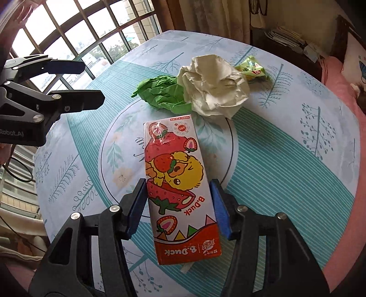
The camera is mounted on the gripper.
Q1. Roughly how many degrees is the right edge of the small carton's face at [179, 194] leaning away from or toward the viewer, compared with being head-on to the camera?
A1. 4 degrees toward

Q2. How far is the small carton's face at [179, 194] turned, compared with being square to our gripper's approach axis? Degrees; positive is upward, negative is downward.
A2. 45

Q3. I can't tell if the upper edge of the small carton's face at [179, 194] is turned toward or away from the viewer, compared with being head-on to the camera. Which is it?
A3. away

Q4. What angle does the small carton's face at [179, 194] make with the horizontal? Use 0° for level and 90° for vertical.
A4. 8 degrees

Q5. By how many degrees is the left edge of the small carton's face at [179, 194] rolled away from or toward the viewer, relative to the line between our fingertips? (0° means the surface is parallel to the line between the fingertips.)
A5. 4 degrees away

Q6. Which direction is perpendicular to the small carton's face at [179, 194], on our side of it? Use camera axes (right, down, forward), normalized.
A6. (-0.05, -0.47, -0.88)

